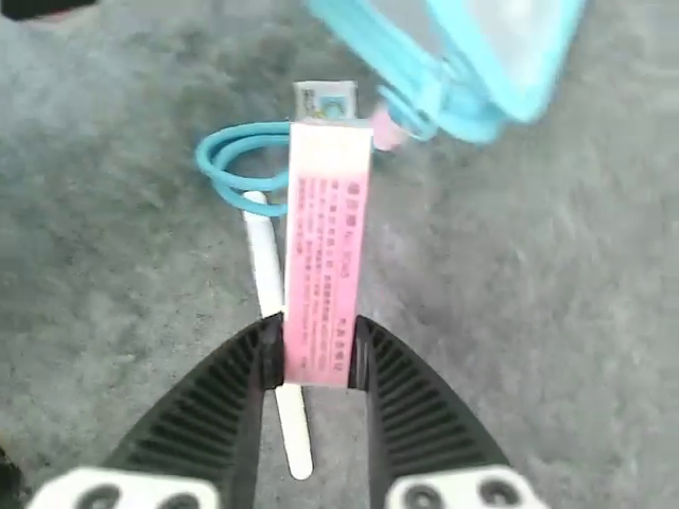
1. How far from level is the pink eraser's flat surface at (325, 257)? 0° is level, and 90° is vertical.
18 deg
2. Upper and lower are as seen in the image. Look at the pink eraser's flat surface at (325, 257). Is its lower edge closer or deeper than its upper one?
deeper
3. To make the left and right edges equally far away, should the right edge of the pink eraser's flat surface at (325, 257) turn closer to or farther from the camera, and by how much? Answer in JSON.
{"turn": "farther", "degrees": 2}
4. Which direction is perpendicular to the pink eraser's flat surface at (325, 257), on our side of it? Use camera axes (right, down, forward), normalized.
(-0.01, 0.31, -0.95)
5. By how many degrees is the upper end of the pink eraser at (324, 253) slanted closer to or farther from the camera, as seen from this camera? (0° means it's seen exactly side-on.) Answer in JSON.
{"direction": "closer", "degrees": 20}
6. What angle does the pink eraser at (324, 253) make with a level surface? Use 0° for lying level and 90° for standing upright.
17 deg
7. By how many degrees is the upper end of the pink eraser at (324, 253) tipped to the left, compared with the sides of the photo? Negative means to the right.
-4
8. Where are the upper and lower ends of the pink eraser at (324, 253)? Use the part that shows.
(333, 121) and (315, 385)
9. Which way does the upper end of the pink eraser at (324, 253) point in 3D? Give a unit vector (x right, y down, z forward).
(0.07, -0.95, -0.31)
